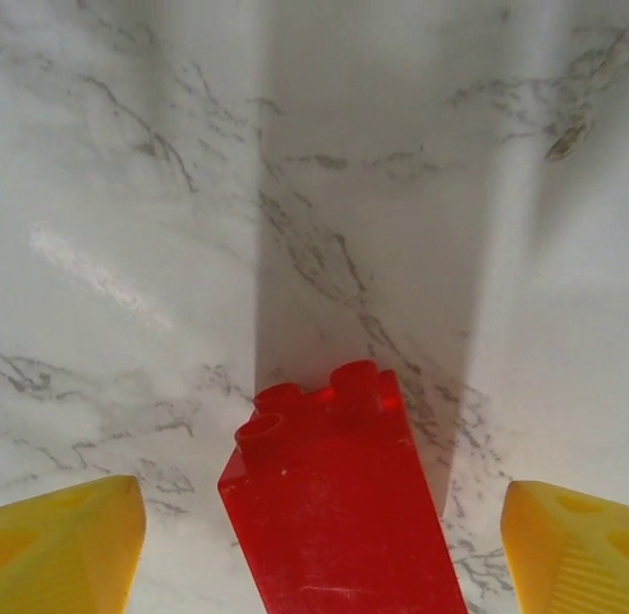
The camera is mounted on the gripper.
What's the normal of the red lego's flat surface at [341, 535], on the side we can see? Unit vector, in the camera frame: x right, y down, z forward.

x=-0.10, y=0.18, z=-0.98

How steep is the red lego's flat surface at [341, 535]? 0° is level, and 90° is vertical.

2 degrees.

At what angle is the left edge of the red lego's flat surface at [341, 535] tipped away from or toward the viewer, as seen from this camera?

Away by 4 degrees.

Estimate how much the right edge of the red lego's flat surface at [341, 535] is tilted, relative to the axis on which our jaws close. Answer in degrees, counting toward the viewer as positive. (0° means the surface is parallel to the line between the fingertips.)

4

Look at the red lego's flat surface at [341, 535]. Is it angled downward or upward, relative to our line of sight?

Down.

